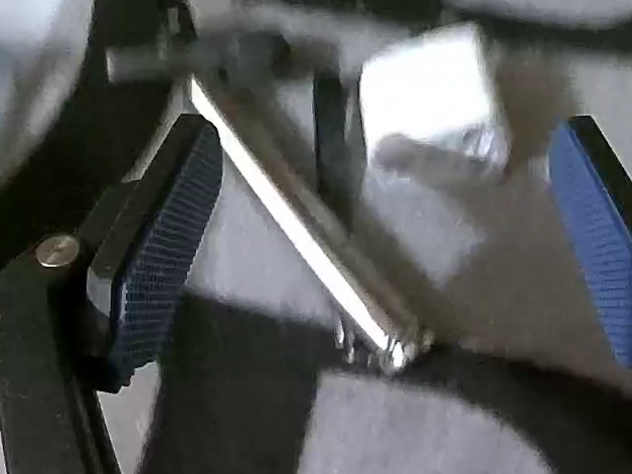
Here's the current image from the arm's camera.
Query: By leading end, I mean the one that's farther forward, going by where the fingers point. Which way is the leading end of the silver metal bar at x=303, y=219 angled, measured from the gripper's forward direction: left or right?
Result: left
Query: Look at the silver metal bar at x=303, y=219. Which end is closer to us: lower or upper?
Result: lower
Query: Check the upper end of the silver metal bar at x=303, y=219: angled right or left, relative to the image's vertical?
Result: left
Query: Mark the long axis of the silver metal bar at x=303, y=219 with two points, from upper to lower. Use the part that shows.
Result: x=200, y=70 and x=416, y=359
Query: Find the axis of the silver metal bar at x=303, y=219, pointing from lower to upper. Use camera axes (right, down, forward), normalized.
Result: x=-0.56, y=-0.77, z=0.30
